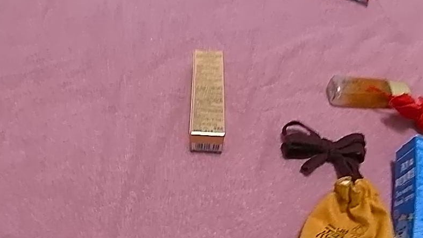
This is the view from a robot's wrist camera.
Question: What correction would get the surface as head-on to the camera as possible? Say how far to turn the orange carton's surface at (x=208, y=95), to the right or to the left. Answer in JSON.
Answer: {"turn": "left", "degrees": 1}

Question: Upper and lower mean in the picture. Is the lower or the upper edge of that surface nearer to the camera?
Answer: Lower

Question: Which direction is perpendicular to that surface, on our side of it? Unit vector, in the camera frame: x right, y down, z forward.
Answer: [0.02, -0.58, -0.81]

